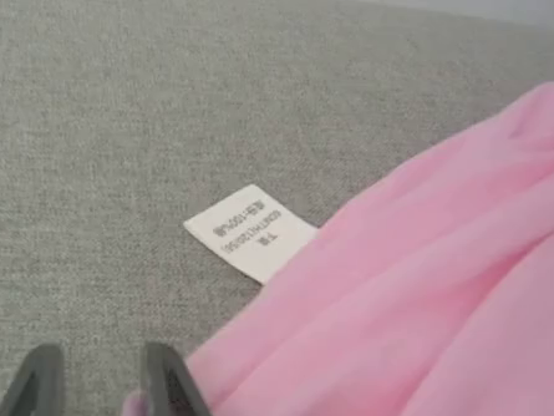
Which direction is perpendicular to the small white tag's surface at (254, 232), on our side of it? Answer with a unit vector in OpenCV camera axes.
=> (0.23, -0.75, -0.62)
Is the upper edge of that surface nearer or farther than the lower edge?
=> farther
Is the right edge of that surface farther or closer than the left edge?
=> farther
